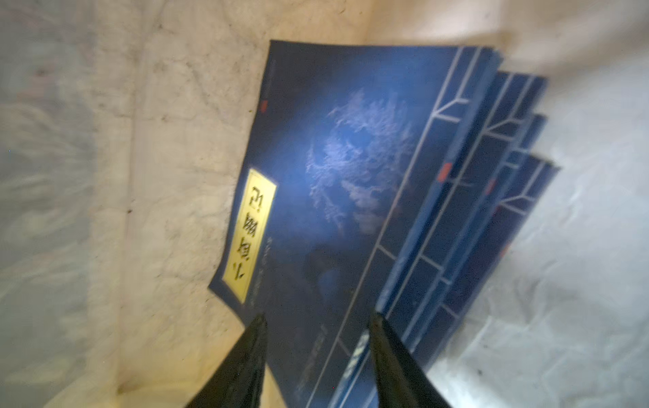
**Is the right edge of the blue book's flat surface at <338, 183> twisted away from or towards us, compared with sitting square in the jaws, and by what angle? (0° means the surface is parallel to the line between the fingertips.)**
Towards us by 40 degrees.

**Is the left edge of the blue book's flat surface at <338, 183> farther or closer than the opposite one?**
Farther.

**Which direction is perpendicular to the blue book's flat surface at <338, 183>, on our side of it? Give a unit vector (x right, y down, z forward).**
(-0.64, 0.02, -0.77)

